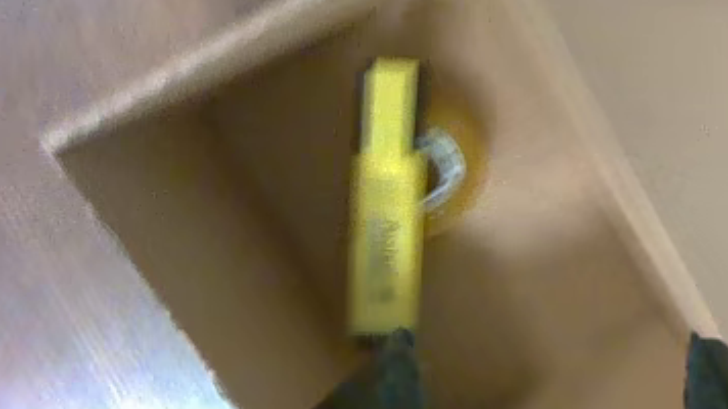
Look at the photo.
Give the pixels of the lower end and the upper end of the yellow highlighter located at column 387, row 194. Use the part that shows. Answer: column 383, row 336 and column 392, row 58
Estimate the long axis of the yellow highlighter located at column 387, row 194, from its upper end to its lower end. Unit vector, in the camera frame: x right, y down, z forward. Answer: (-0.01, 0.96, 0.29)
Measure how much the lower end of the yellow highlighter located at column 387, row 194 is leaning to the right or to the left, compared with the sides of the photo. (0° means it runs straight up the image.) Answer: 2 deg to the left.
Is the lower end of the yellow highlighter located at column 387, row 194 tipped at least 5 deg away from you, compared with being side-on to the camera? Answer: Yes.
